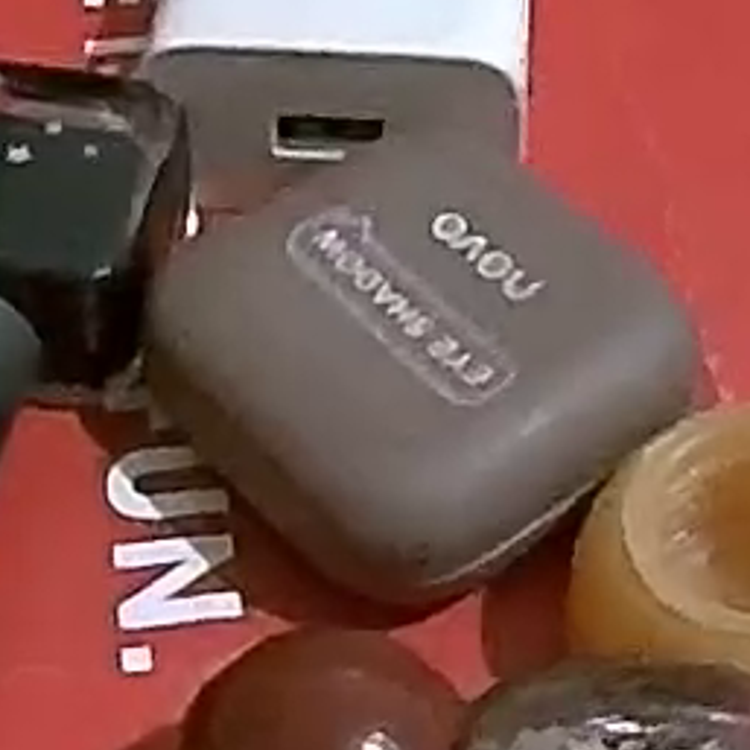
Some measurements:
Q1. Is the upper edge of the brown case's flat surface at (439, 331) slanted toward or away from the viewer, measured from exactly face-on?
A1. away

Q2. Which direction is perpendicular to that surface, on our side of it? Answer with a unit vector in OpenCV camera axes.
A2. [0.04, -0.65, -0.76]

